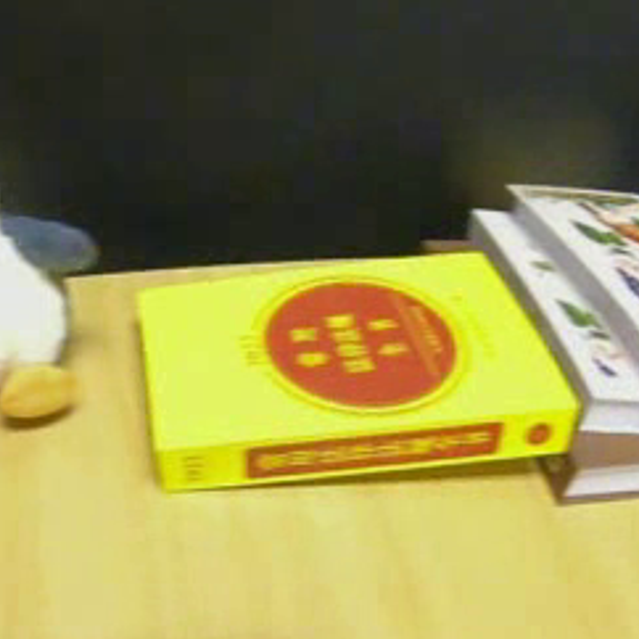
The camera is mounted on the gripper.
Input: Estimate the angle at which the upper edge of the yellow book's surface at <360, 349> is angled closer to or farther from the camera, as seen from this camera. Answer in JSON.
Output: {"direction": "farther", "degrees": 51}
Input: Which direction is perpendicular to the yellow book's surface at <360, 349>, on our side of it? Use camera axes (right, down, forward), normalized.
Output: x=-0.02, y=-0.80, z=-0.60
